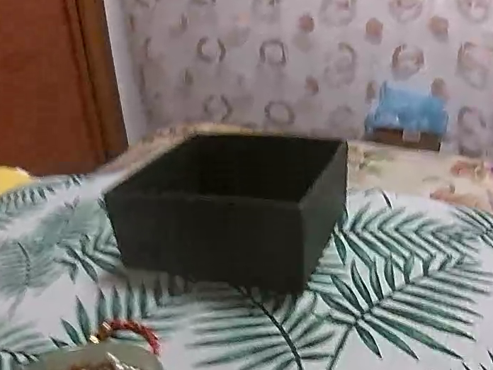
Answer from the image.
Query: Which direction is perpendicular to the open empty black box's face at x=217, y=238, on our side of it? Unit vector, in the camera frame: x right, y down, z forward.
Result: x=-0.37, y=0.40, z=-0.84
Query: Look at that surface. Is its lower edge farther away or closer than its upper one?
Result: farther away
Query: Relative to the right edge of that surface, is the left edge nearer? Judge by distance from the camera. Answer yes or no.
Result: no
